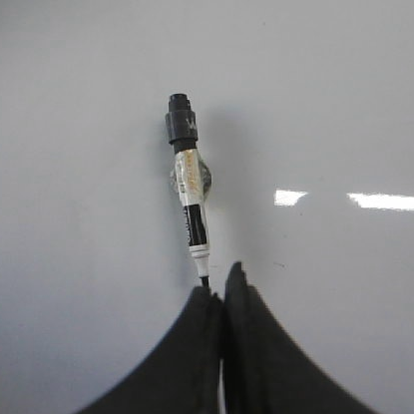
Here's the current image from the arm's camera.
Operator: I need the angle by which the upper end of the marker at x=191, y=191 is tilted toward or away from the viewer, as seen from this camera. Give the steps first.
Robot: Ends: upper x=175, y=94; lower x=206, y=287
Axis, lower to upper (right, down, forward): x=-0.16, y=-0.98, z=0.08
Result: away by 7°
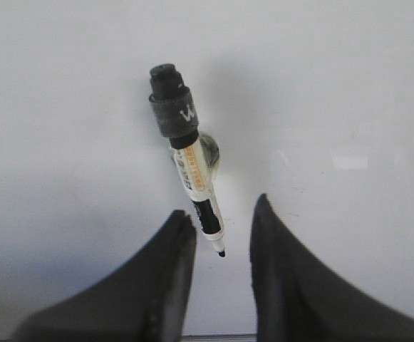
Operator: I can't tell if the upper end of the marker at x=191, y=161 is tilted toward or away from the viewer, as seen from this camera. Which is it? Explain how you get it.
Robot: Ends: upper x=160, y=65; lower x=222, y=257
Axis, lower to upper (right, down, forward): x=-0.23, y=-0.77, z=-0.59
Result: toward
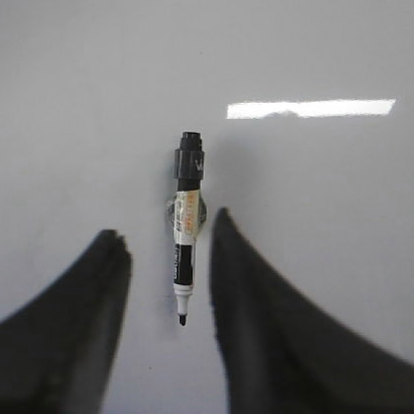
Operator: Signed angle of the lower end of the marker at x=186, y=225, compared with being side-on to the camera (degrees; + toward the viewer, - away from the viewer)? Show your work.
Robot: Ends: lower x=181, y=324; upper x=190, y=132
Axis, upper to lower (right, down, forward): x=-0.05, y=0.99, z=0.13
Result: -10
